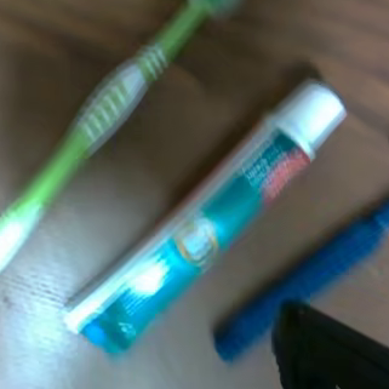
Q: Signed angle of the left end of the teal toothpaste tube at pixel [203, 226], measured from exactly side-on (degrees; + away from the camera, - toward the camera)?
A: 5
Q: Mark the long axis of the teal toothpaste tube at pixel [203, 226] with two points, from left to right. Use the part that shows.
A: [83, 345] and [336, 93]
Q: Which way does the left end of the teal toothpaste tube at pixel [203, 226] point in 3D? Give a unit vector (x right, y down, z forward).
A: (-0.68, 0.73, 0.03)
